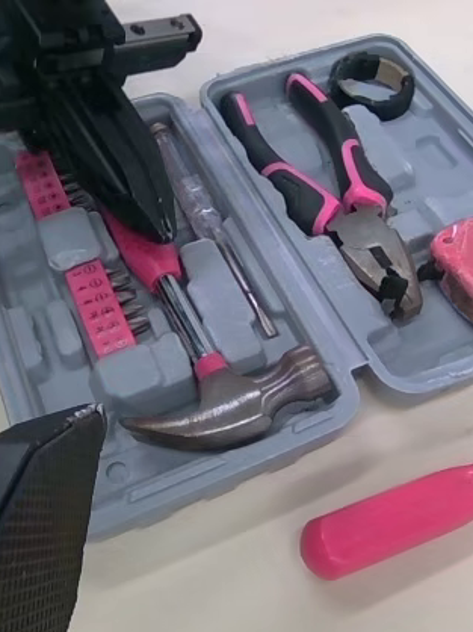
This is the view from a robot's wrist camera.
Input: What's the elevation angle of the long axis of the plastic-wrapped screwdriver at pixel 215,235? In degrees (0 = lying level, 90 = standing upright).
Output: 2°
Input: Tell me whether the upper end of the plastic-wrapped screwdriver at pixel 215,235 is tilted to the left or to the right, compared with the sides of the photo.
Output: to the left
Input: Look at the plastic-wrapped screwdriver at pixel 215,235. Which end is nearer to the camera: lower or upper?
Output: the lower end
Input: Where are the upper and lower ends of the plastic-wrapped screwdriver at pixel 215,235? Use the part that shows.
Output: 152,125 and 274,337
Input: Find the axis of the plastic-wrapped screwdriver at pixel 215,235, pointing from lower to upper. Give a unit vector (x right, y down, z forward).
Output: x=-0.42, y=-0.76, z=0.50
